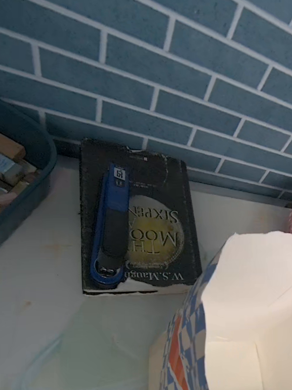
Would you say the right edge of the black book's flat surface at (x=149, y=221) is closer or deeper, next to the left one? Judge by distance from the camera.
Deeper.
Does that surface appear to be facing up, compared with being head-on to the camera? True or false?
True.
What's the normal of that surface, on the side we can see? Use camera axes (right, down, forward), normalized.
[0.23, -0.55, -0.80]
